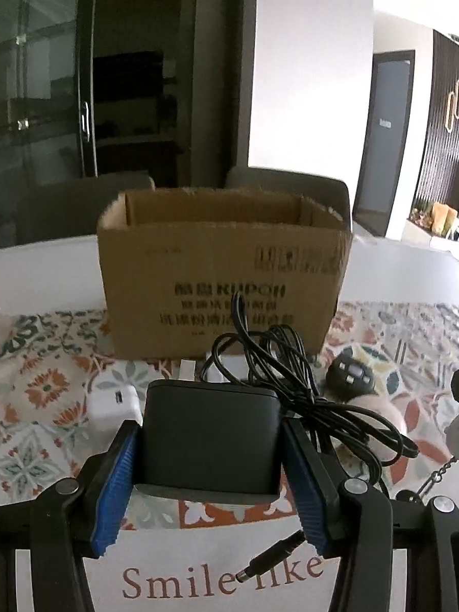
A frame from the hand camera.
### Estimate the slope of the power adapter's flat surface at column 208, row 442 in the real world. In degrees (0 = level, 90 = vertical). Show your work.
Normal (right, down, forward): (0.06, -0.60, -0.80)
Up: (0.07, -0.83, -0.56)
Result: 19°.

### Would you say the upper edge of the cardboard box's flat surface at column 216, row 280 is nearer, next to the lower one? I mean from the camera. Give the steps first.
Normal (right, down, forward): (0.10, 0.57, -0.81)
Result: Yes.

